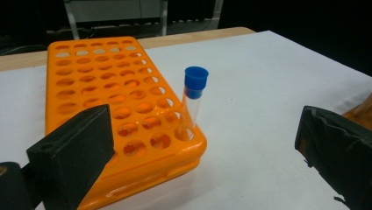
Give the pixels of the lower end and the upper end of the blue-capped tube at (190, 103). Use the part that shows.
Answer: (184, 140) and (197, 66)
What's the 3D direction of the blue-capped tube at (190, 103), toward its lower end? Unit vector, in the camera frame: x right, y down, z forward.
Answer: x=-0.11, y=0.70, z=0.71
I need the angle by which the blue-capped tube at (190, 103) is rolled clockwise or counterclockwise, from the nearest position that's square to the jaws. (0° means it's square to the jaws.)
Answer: 7° CW
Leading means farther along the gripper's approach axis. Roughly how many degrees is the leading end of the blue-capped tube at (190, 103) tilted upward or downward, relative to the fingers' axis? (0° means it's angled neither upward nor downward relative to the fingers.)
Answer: 62° down
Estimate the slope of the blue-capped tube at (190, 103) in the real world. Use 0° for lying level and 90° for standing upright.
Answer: 86°
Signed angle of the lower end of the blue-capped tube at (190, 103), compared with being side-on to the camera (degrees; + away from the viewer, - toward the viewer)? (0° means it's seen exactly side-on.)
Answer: 46
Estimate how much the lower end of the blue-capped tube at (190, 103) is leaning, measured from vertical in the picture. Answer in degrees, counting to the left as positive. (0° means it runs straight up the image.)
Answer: 11
